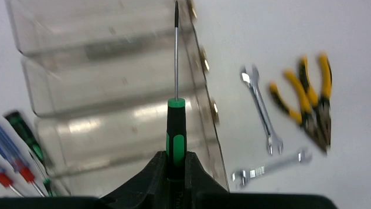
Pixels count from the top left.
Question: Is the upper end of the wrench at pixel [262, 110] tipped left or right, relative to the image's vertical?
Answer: Left.

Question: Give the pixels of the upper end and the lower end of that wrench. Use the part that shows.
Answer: [246, 66] and [277, 154]

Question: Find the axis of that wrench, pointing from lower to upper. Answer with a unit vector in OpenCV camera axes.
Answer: x=-0.35, y=-0.93, z=0.07

